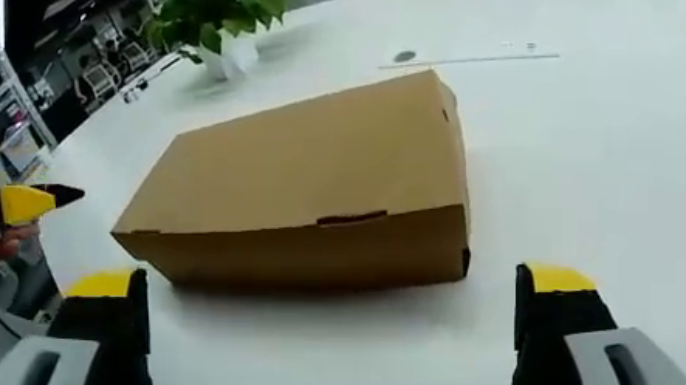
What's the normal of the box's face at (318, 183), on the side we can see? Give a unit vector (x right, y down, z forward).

(-0.33, -0.66, -0.68)

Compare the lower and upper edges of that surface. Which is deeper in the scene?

The upper edge

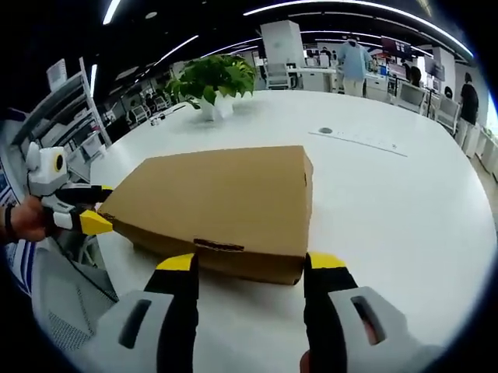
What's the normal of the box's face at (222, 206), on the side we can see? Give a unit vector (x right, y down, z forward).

(-0.20, -0.74, -0.64)

